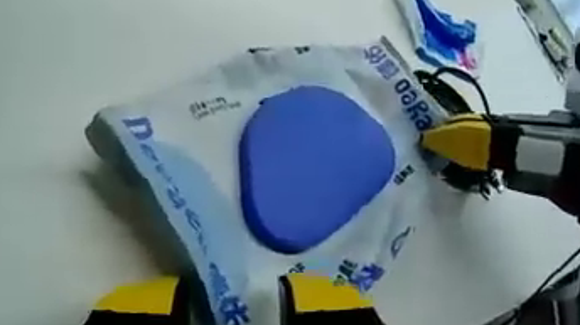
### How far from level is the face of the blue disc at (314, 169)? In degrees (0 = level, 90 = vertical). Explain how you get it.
Normal (right, down, forward): [0.54, -0.34, -0.77]
Up: [0.54, -0.37, -0.75]
Result: 2 deg

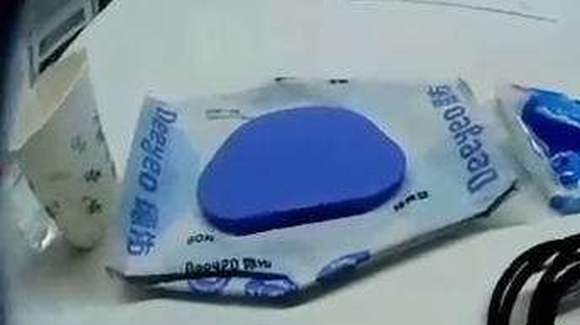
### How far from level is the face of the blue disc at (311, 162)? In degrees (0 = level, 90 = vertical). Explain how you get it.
Normal (right, down, forward): [-0.13, -0.69, -0.71]
Up: [-0.15, -0.72, -0.68]
Result: 3 deg

